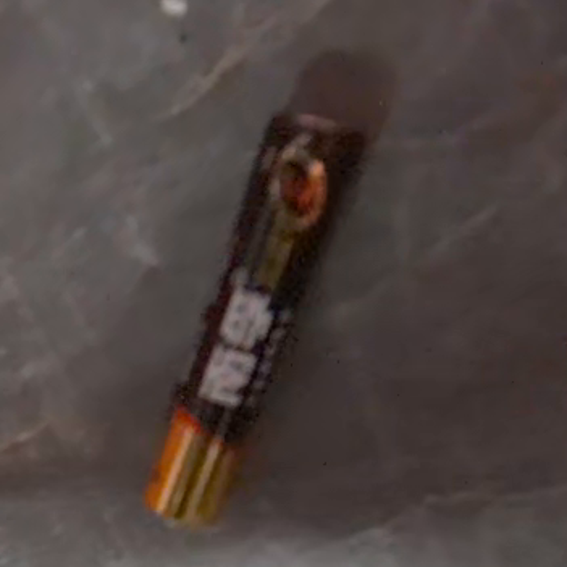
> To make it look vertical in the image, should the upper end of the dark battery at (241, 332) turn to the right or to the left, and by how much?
turn it 20° left
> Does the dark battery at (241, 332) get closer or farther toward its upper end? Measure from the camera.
closer
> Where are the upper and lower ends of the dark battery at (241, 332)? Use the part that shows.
(320, 117) and (172, 521)
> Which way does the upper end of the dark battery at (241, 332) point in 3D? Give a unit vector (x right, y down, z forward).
[0.32, -0.93, -0.18]
